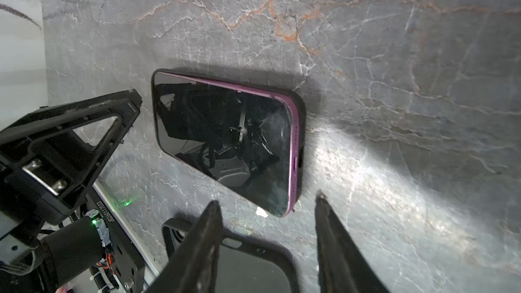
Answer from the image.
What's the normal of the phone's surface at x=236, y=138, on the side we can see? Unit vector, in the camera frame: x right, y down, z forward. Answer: [-0.57, 0.38, -0.73]
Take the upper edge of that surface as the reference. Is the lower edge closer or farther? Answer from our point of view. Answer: farther
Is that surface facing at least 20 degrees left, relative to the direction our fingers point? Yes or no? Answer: yes
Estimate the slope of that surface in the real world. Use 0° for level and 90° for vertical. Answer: 3 degrees
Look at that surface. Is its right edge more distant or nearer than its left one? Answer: nearer
